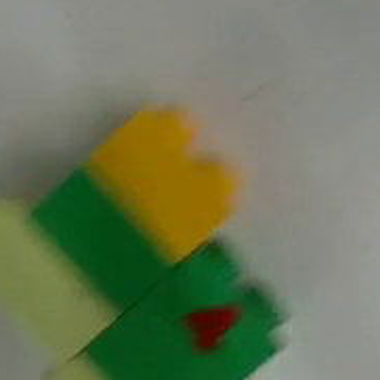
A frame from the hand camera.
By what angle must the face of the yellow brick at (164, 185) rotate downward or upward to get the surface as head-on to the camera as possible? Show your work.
Normal (right, down, forward): x=0.02, y=0.03, z=-1.00
Result: turn it up by 1°

